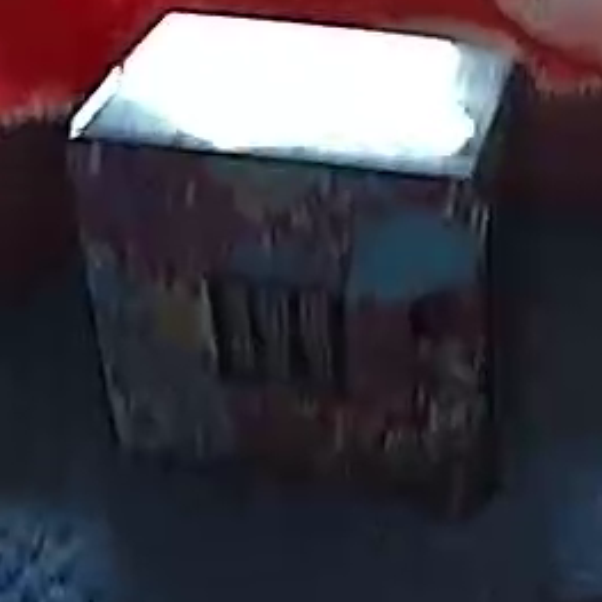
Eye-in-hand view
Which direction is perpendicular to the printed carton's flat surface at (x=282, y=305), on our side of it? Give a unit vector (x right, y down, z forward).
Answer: (-0.29, 0.54, -0.79)
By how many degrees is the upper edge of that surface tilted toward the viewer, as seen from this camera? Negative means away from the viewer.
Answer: 35
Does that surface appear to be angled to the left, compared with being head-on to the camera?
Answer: yep
